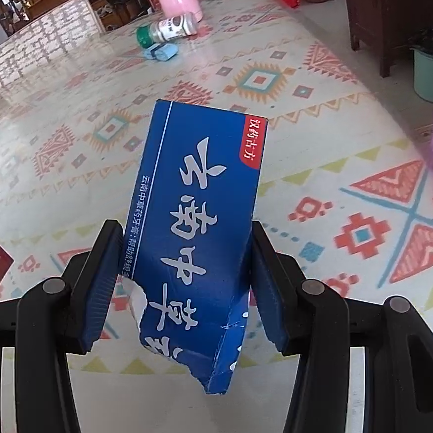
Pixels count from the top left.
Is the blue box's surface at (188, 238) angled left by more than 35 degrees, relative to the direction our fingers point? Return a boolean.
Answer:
false
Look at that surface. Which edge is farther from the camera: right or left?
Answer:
left
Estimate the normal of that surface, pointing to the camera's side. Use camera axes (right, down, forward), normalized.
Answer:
[-0.14, -0.05, -0.99]
